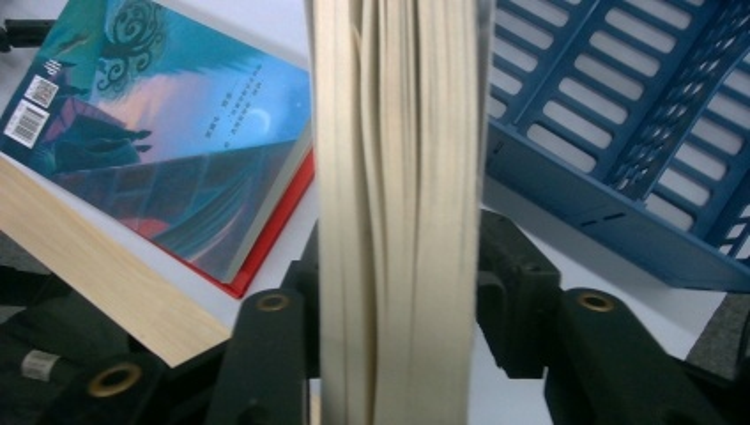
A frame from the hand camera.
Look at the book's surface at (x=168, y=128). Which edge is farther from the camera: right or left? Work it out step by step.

Normal (right, down, forward): x=-0.11, y=-0.10, z=-0.99
Result: left

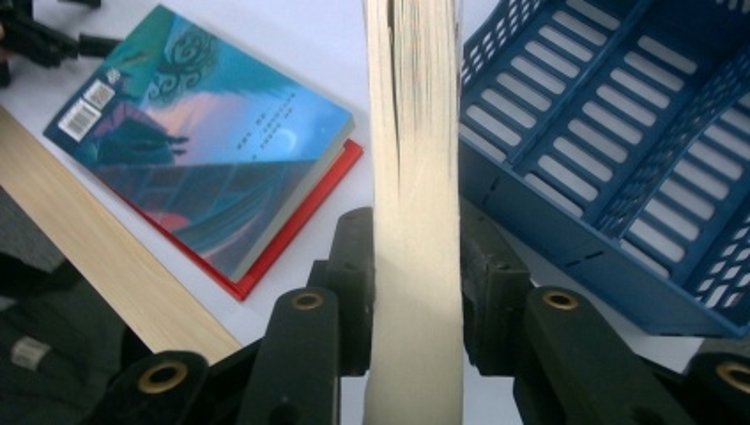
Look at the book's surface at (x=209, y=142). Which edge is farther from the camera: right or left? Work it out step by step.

Normal (right, down, forward): x=-0.09, y=-0.25, z=-0.96
Result: left

